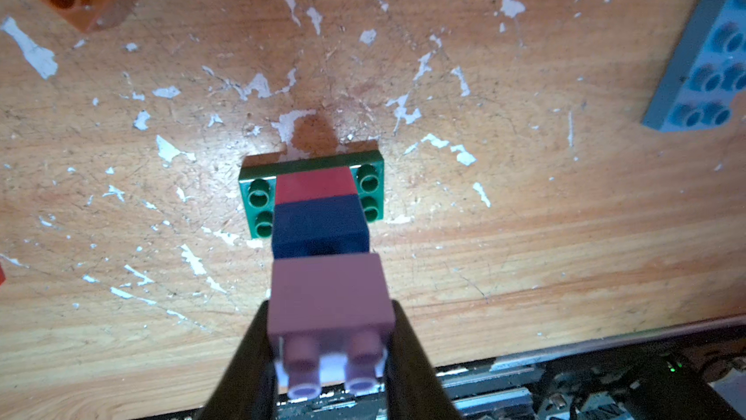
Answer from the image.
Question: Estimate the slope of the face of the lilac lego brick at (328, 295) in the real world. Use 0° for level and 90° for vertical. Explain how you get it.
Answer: Normal (right, down, forward): (0.07, -0.67, -0.74)
Up: (0.25, 0.61, -0.75)
Result: 80°

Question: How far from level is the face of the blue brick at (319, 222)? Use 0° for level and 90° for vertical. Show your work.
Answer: Normal (right, down, forward): (0.02, -0.73, -0.68)
Up: (0.25, 0.61, -0.75)
Result: 86°

